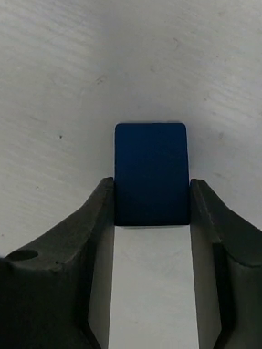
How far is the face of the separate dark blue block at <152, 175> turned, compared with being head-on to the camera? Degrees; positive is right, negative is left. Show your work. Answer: Normal (right, down, forward): [-0.08, -0.02, -1.00]
Result: -1
